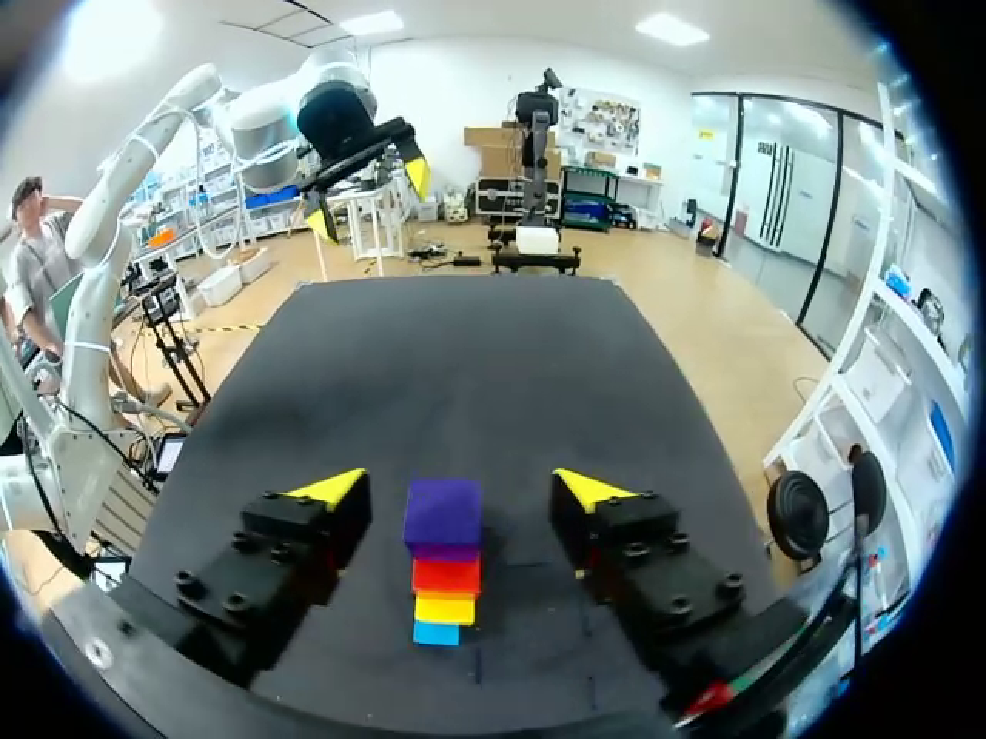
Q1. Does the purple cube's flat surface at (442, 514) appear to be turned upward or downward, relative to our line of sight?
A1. Up

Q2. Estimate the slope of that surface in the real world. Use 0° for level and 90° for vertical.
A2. 8°

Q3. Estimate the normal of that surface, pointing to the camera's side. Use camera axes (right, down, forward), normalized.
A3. (0.06, -0.83, -0.56)

